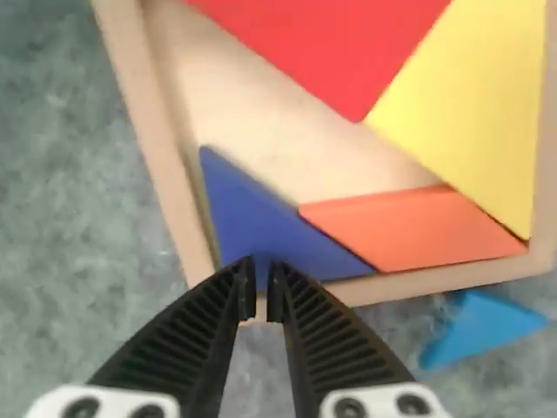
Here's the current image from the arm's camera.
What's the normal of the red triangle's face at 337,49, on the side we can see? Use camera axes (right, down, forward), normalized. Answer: x=0.05, y=0.40, z=-0.92
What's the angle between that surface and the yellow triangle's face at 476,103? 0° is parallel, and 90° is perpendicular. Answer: 2 degrees
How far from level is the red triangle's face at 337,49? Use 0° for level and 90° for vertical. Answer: 0 degrees
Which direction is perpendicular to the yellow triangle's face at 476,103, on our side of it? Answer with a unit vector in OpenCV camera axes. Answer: x=0.09, y=0.40, z=-0.91
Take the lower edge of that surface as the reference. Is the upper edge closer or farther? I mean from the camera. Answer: closer
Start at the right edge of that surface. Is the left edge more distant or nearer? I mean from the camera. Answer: nearer
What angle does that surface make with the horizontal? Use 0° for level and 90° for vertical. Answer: 2 degrees
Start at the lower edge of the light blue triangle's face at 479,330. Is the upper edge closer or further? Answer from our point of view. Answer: closer
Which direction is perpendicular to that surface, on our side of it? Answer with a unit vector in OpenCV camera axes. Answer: x=-0.01, y=0.33, z=-0.94
